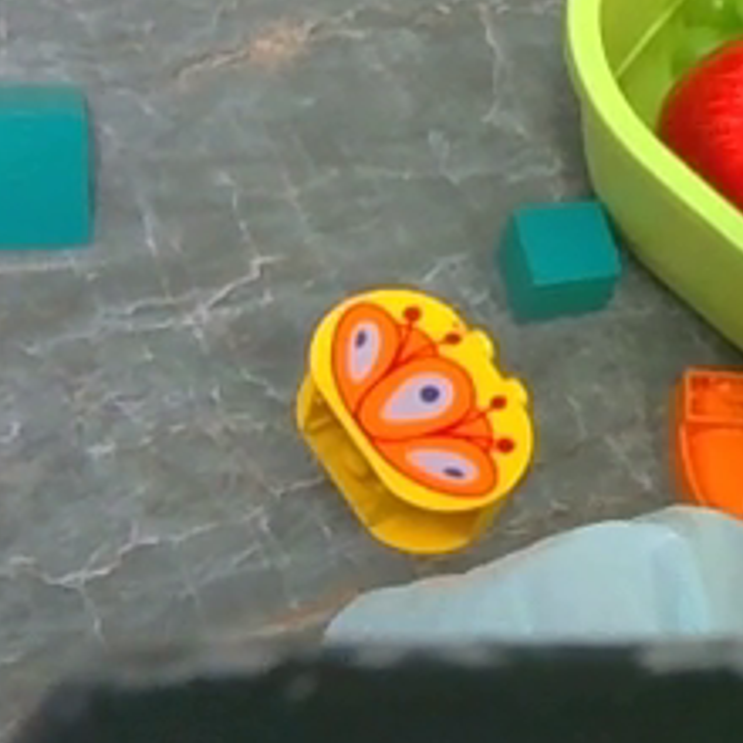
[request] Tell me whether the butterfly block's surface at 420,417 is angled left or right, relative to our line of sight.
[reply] right
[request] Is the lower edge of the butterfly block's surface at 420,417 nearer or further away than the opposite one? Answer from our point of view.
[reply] nearer
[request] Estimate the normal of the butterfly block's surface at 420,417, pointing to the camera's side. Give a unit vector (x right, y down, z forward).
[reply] (0.13, -0.42, -0.90)
